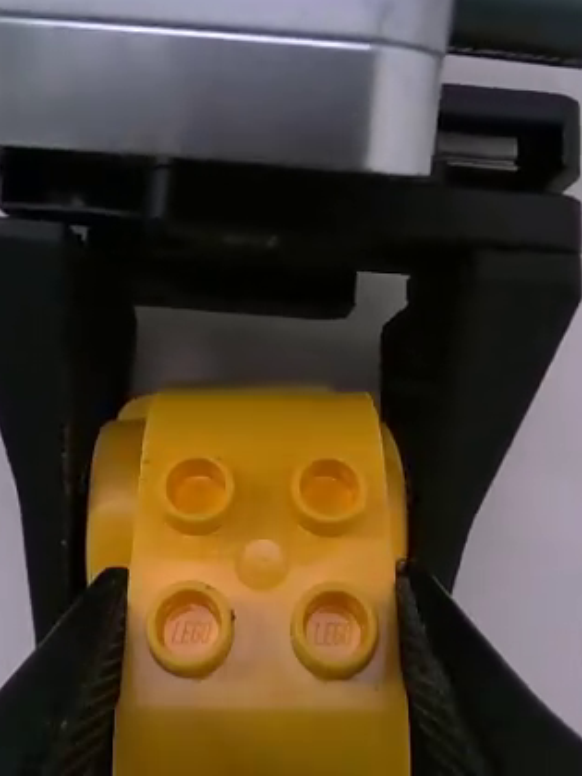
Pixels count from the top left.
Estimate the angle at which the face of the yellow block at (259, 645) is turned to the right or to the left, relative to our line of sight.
1 degree right.
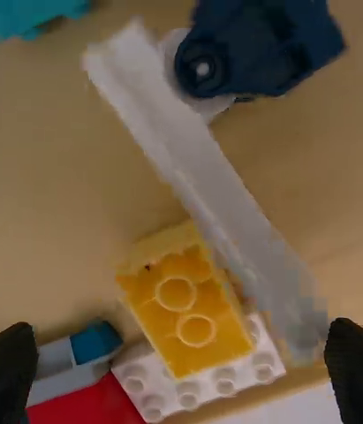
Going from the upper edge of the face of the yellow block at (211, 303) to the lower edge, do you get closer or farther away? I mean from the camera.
Farther away.
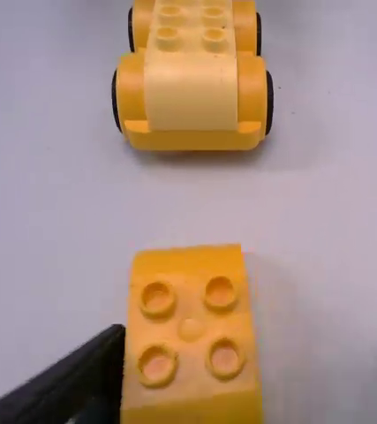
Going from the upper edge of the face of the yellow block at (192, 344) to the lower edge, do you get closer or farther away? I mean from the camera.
Closer.
